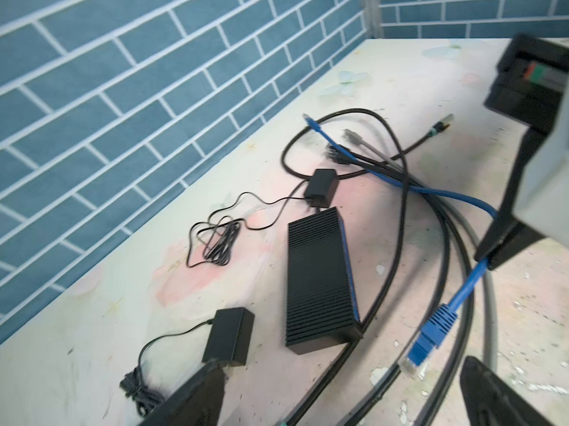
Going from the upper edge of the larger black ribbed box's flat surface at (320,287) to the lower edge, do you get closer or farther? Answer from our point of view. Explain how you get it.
Normal (right, down, forward): x=-0.48, y=-0.63, z=-0.61
Result: Closer
